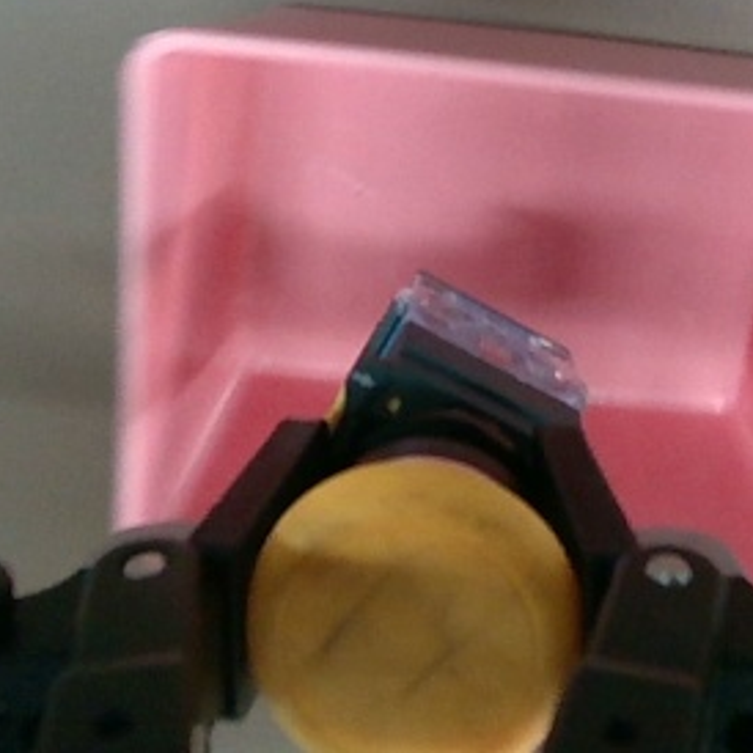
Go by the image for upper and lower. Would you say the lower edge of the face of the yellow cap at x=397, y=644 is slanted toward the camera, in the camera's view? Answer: no
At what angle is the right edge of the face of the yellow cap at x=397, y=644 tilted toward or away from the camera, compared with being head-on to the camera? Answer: toward by 7°
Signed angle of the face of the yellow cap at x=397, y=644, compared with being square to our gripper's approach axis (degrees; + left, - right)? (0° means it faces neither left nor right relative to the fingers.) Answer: 1
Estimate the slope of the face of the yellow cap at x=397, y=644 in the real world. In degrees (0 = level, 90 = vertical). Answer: 15°
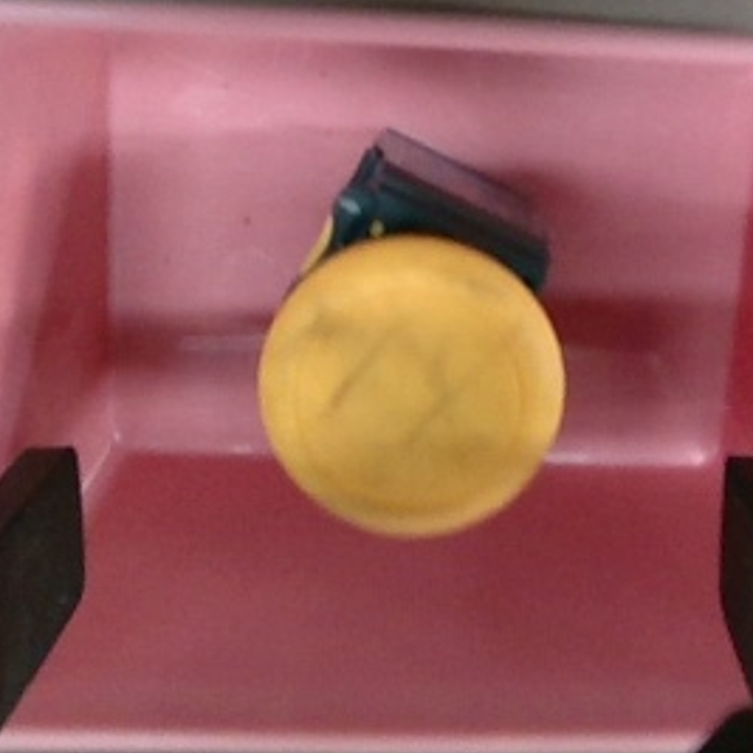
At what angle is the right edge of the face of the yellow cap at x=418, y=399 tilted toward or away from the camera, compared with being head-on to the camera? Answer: toward by 1°
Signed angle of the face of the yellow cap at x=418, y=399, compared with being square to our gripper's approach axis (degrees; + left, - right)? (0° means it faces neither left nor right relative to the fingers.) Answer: -2
